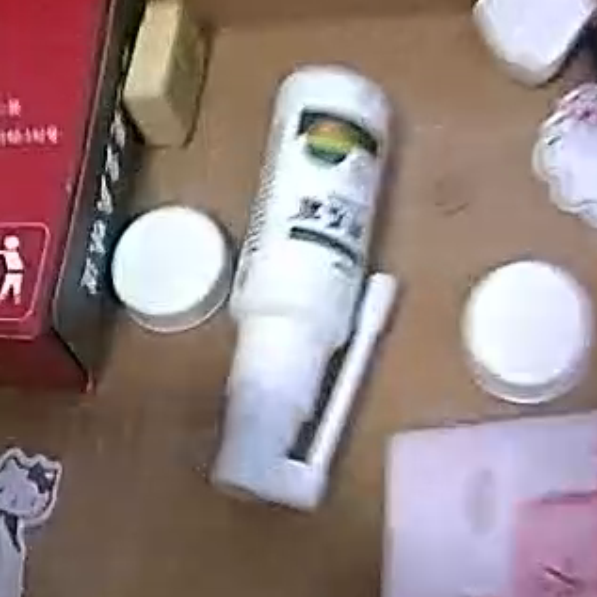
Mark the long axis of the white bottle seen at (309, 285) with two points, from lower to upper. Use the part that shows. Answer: (270, 504) and (333, 65)
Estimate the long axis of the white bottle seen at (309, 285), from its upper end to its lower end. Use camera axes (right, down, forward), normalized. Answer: x=-0.15, y=0.96, z=-0.23
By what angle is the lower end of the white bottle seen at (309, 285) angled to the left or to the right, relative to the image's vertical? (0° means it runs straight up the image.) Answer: 8 degrees left
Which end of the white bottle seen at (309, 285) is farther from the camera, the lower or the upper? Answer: upper
